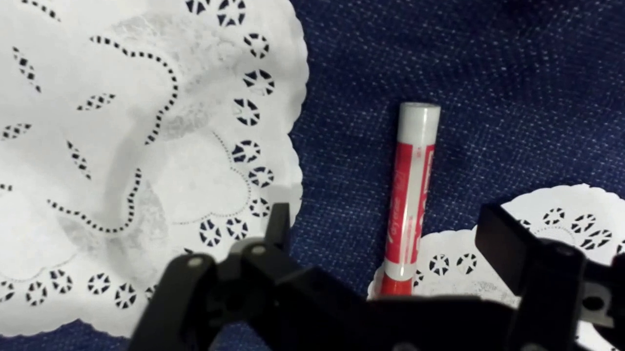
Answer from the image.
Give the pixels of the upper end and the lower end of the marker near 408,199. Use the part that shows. 420,102 and 395,297
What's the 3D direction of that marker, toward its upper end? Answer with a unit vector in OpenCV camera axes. [0.04, -0.95, -0.30]
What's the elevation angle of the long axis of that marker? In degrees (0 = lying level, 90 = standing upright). 1 deg.
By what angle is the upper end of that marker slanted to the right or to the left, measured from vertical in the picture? 7 deg right.
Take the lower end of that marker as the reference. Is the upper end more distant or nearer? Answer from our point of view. Nearer.
